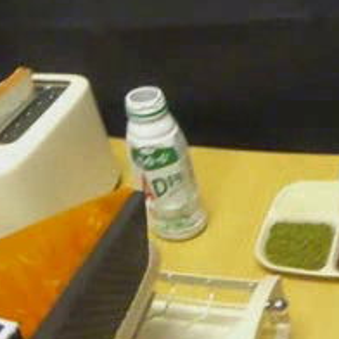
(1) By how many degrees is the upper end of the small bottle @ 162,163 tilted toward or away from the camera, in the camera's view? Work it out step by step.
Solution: Ends: upper 140,87; lower 186,239
Axis, lower to upper (right, down, forward): x=-0.20, y=-0.83, z=-0.52
Result: toward the camera by 31 degrees
